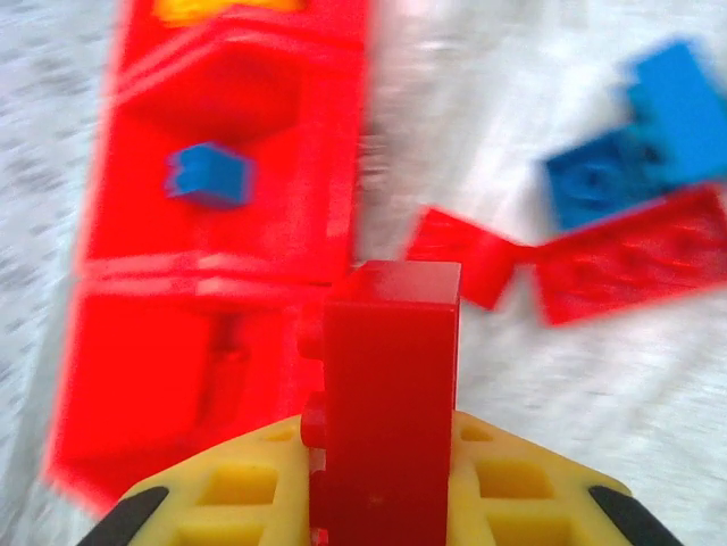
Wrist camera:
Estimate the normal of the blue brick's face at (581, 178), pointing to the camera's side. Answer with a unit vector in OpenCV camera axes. x=-0.62, y=-0.22, z=-0.76
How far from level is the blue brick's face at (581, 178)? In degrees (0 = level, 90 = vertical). 4 deg.
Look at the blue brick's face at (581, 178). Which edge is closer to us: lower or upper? Lower.
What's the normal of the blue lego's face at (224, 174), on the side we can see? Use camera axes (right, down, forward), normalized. x=0.77, y=0.01, z=-0.64
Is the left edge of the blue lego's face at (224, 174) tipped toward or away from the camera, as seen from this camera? Toward.
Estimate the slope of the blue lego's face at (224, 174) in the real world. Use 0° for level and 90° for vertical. 88 deg.
